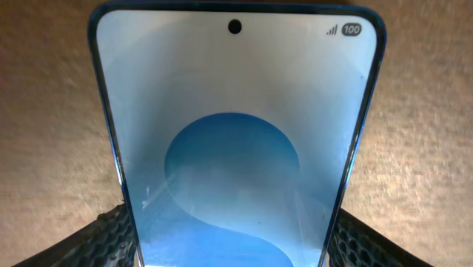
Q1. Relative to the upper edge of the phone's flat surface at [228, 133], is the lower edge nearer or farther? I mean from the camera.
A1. farther

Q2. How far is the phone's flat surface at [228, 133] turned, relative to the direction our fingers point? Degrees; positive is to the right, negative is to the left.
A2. -1

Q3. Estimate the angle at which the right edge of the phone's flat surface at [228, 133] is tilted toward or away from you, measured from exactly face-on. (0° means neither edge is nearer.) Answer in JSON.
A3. {"direction": "toward", "degrees": 3}

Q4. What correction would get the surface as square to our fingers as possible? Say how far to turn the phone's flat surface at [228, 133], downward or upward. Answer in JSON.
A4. {"turn": "down", "degrees": 2}

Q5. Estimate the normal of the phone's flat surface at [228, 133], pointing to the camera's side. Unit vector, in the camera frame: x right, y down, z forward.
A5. (-0.02, 0.40, -0.92)

